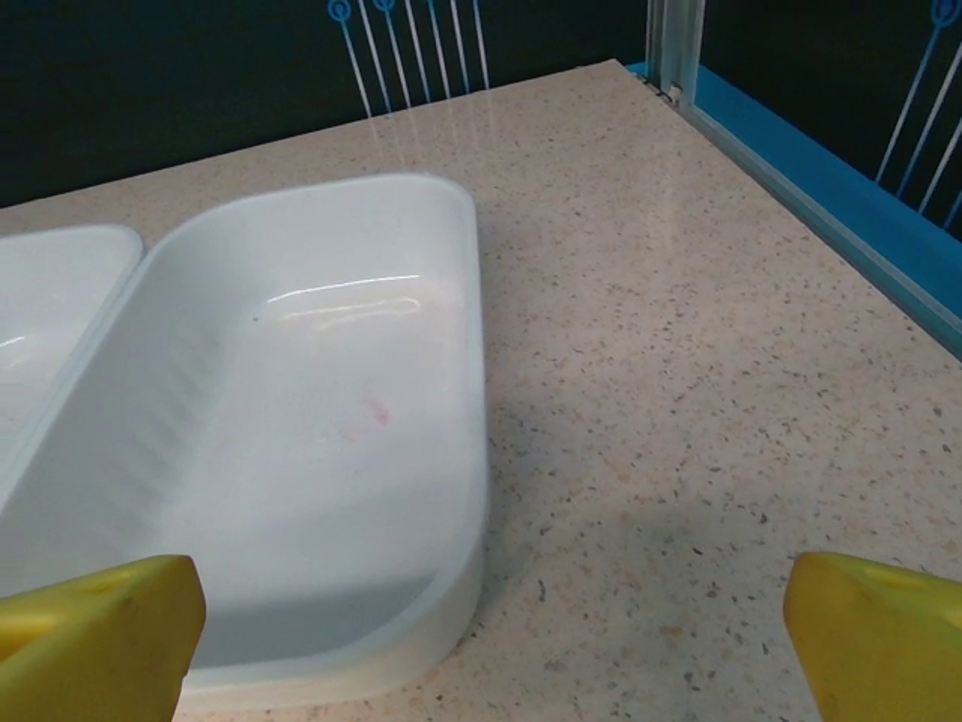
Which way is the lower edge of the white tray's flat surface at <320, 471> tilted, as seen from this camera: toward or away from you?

toward

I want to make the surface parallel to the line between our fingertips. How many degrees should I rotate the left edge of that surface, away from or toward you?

turn it toward me by 7 degrees

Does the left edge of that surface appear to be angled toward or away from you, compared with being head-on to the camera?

away

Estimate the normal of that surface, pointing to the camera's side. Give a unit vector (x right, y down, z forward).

x=-0.15, y=-0.68, z=-0.71

